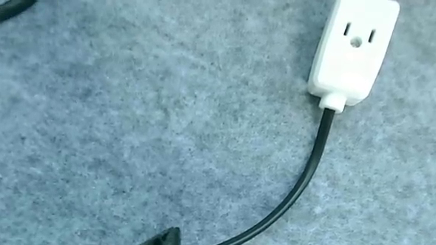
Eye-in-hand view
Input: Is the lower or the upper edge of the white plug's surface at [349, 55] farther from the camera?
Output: upper
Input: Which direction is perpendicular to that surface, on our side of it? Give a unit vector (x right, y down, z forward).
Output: (-0.04, -0.14, -0.99)
